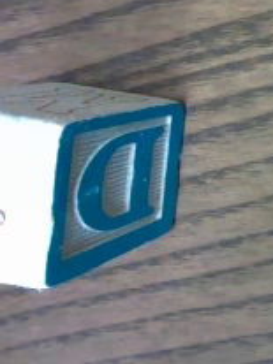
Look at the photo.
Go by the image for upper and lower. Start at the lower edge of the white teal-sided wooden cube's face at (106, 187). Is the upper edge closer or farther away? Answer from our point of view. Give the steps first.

Normal (right, down, forward): [0.77, 0.20, -0.61]
Result: Closer

